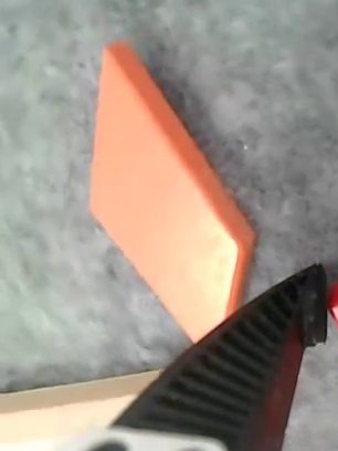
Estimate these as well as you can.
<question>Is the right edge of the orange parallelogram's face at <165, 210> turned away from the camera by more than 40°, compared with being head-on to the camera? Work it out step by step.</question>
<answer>Normal (right, down, forward): (-0.43, 0.44, -0.79)
Result: no</answer>
